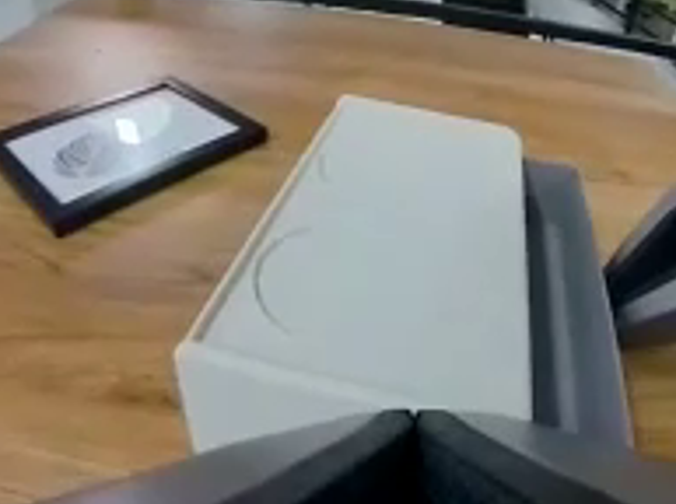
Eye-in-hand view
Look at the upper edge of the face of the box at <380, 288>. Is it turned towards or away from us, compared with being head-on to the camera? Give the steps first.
Normal (right, down, forward): (0.08, -0.73, -0.68)
Result: away from us

